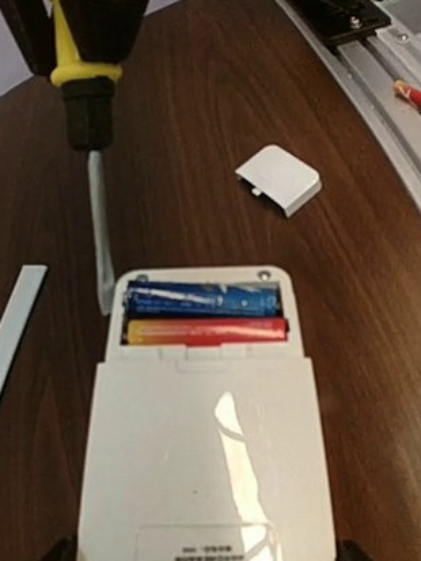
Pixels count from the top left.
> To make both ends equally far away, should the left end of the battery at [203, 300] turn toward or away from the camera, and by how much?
turn it toward the camera by 2°
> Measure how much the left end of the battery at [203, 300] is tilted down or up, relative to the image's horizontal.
up by 2°
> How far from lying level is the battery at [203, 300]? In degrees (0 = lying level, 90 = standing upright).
21°
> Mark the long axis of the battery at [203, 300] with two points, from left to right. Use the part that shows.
[125, 298] and [280, 303]
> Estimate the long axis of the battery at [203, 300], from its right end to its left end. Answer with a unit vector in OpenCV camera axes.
x=-1.00, y=-0.03, z=0.02
